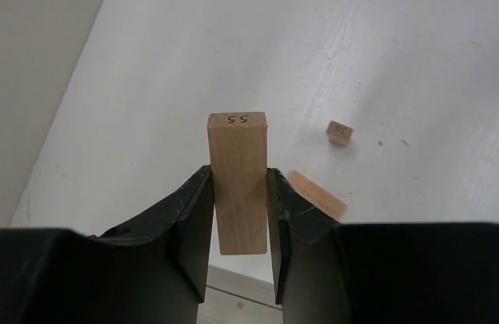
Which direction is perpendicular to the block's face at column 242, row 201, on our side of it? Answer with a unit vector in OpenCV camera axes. (-0.06, 0.52, -0.85)
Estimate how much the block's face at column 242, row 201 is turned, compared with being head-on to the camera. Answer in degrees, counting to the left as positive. 6
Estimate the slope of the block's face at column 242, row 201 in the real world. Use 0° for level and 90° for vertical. 35°
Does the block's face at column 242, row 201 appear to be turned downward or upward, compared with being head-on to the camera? Down
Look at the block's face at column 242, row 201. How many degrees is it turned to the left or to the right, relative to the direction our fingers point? Left by 4°
